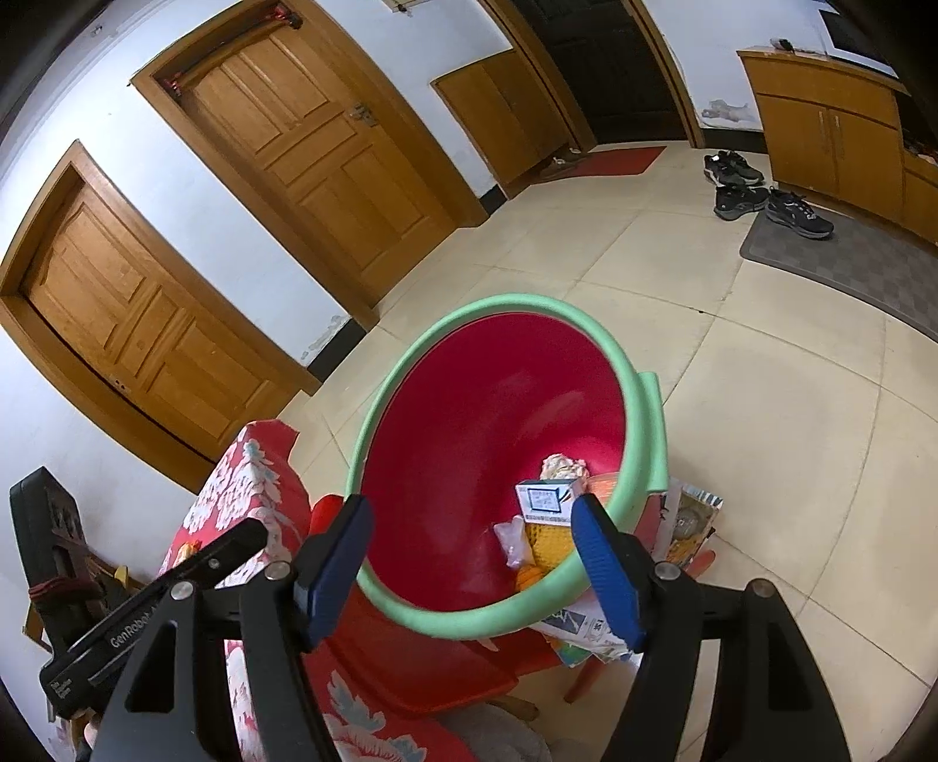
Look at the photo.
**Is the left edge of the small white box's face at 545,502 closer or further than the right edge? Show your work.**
Normal (right, down, forward): (-0.82, 0.12, -0.57)
Result: Further.

